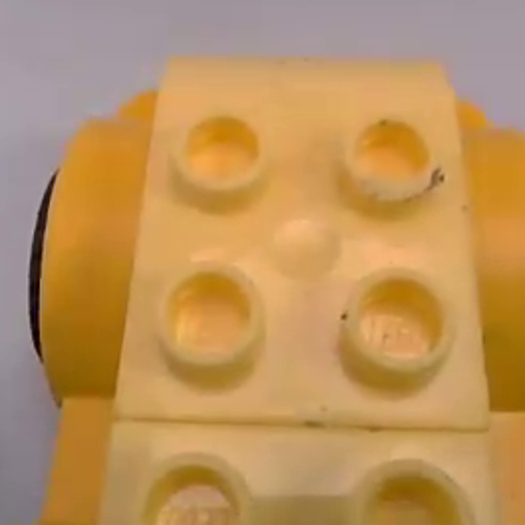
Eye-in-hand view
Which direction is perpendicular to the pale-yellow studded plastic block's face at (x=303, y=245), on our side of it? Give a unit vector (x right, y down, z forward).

x=-0.02, y=-0.37, z=-0.93

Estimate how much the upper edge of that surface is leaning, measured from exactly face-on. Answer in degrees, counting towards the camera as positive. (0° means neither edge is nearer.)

-23

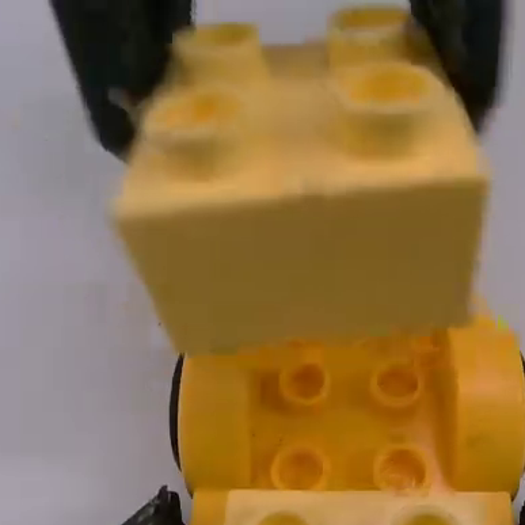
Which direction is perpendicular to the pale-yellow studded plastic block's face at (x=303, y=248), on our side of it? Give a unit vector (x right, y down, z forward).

x=-0.05, y=0.64, z=-0.77

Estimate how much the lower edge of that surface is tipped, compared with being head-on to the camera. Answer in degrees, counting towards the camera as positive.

-38

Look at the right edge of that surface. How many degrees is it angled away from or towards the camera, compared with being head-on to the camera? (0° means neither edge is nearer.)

0°

